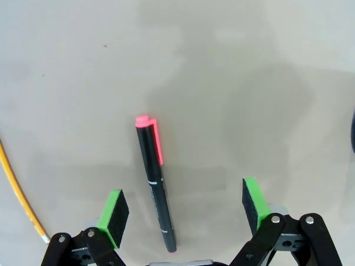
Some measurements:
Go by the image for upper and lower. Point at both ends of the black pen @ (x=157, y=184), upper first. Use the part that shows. (x=145, y=115) and (x=171, y=252)
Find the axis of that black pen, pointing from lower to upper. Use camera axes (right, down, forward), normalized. [-0.10, -0.93, -0.36]
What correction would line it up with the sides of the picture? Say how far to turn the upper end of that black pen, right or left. turn it right by 11°
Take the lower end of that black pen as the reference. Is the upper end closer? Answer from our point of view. yes
